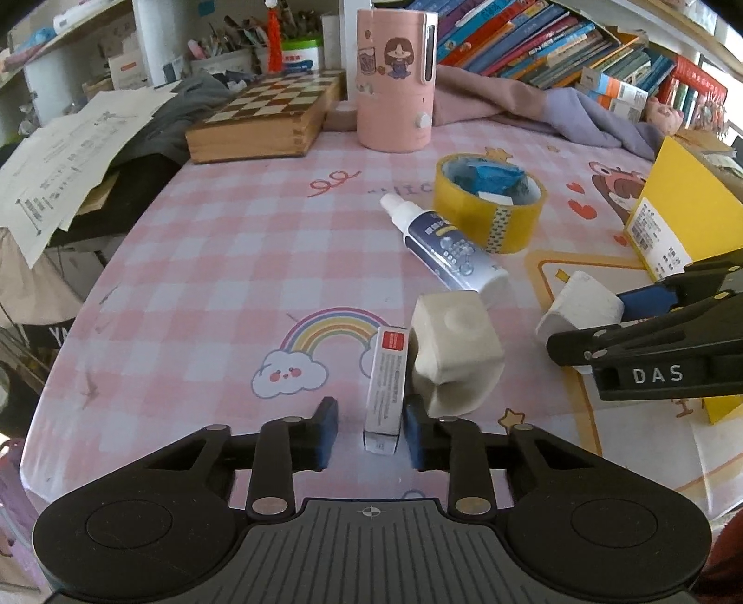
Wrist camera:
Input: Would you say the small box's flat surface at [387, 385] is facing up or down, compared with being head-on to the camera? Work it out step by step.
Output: Normal (right, down, forward): (-0.01, -0.64, -0.77)
Result: up
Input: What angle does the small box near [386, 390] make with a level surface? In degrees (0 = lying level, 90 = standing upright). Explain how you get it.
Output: Ends: lower [382, 454]; upper [390, 326]
Axis, upper to lower (right, down, forward): (-0.08, 0.78, -0.62)
Up: (0.00, -0.64, -0.76)
Result: 2 degrees
